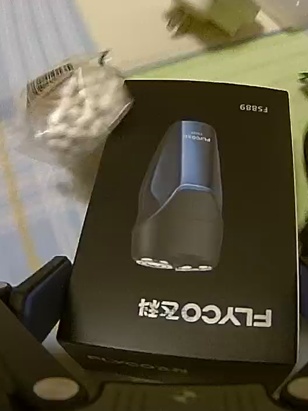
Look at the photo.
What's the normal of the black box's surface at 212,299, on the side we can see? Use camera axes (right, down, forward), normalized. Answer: [-0.08, -0.52, -0.85]
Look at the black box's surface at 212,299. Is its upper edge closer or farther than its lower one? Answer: farther
